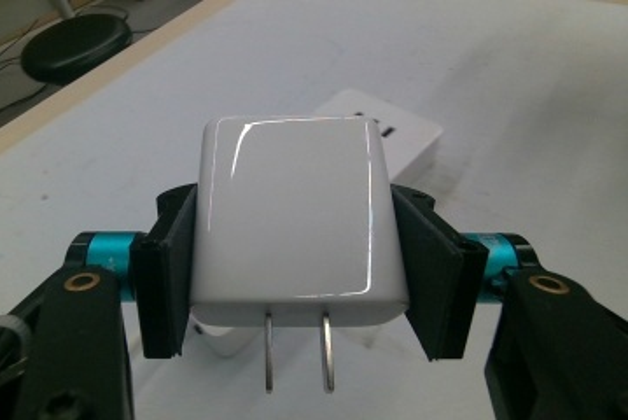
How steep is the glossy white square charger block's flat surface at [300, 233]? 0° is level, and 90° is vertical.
17 deg
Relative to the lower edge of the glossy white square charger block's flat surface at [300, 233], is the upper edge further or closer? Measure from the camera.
further
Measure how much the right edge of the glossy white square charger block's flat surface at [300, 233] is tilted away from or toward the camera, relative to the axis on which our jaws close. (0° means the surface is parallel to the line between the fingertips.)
3 deg toward the camera
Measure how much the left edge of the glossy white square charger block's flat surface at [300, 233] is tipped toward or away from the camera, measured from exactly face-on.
3 deg toward the camera
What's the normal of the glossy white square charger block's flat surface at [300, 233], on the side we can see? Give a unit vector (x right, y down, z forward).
(0.08, -0.39, -0.92)
